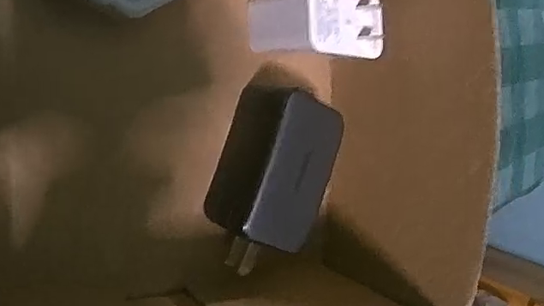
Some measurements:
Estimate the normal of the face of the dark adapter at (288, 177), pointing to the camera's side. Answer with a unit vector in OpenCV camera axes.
(0.59, 0.13, -0.80)
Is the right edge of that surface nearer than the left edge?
No
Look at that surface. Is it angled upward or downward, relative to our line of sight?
Downward
